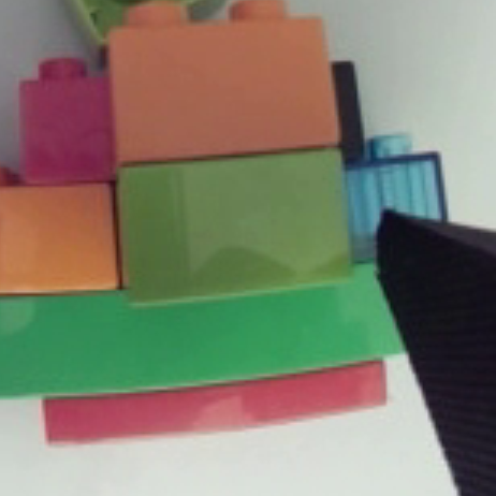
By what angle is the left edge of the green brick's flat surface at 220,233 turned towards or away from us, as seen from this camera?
4° towards us
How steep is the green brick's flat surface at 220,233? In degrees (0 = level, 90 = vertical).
8°
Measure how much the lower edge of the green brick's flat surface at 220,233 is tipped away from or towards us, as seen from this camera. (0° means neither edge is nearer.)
6° away from us
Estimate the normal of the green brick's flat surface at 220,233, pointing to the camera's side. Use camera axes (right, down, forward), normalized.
[0.10, 0.13, -0.99]
